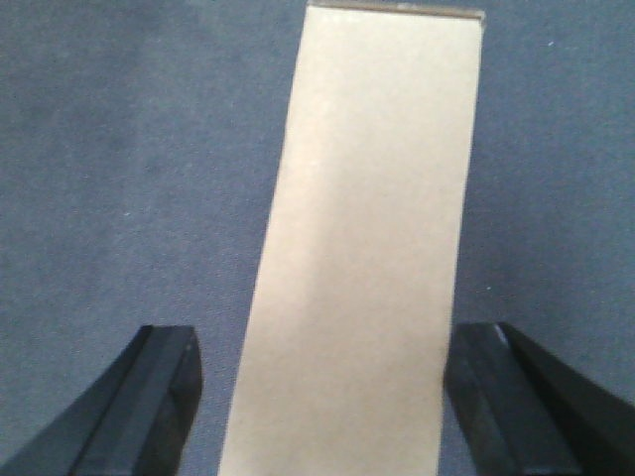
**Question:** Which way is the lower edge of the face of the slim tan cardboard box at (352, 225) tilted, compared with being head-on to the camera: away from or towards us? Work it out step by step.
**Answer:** Normal (right, down, forward): (-0.09, -0.18, -0.98)
Result: towards us

